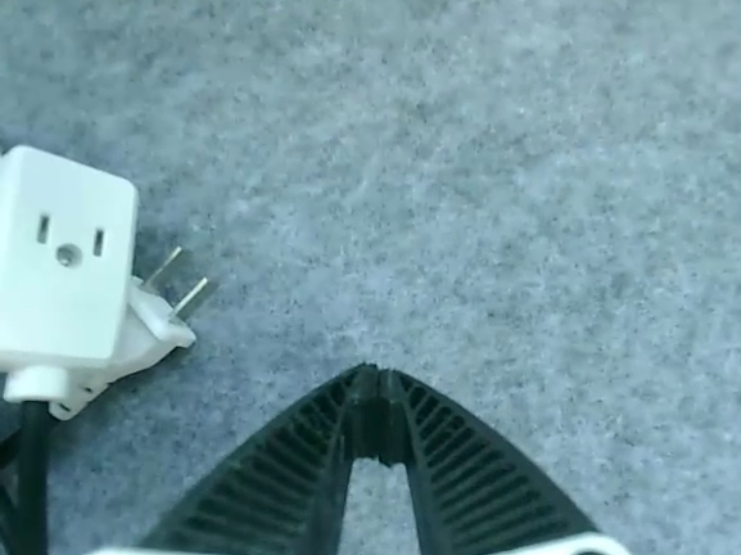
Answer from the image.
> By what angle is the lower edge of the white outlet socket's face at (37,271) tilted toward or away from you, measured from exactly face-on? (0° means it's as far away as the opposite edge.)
10 deg toward
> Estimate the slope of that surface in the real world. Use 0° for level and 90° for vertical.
48 deg
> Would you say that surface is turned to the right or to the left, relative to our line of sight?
right
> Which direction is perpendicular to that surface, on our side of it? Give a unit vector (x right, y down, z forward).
(0.68, -0.17, -0.72)
